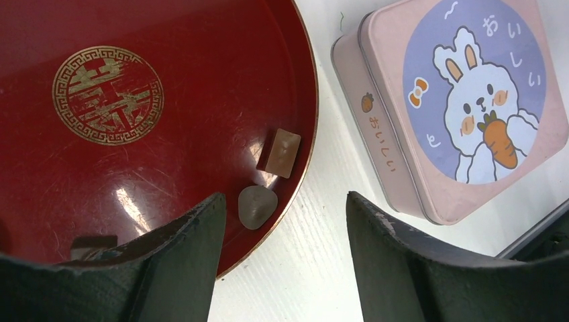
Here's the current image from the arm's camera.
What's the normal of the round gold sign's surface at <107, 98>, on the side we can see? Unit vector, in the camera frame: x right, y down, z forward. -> x=0.30, y=0.02, z=-0.95
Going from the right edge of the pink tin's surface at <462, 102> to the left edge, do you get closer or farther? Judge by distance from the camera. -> Closer
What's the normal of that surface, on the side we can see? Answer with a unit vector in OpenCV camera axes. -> x=0.27, y=0.04, z=-0.96
